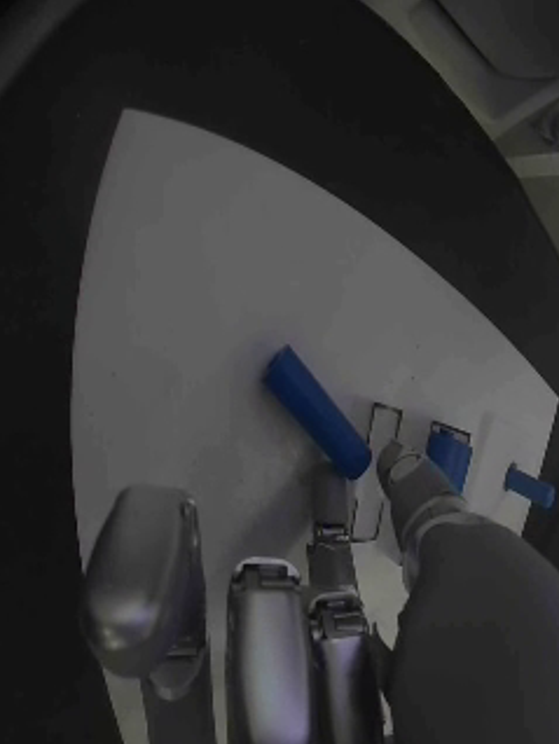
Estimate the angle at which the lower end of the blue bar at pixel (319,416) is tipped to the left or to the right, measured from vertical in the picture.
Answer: 38 degrees right
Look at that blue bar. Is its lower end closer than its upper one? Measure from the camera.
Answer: no
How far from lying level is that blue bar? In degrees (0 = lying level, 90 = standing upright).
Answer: 1 degree
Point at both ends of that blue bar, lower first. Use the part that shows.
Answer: (363,472) and (274,358)
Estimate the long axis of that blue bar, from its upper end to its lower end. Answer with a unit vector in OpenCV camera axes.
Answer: x=0.68, y=0.68, z=0.29
